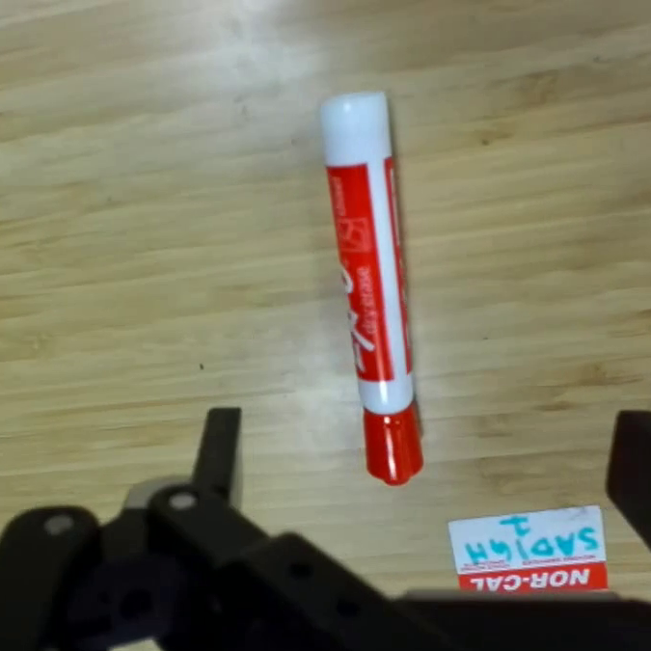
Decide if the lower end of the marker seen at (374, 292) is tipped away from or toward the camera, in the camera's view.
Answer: away
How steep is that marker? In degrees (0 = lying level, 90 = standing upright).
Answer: 1 degree
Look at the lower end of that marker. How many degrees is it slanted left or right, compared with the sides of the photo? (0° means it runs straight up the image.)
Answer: right by 6 degrees
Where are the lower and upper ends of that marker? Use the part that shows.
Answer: (395, 485) and (353, 93)
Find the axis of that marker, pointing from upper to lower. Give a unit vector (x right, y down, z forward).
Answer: (0.13, 0.91, 0.39)
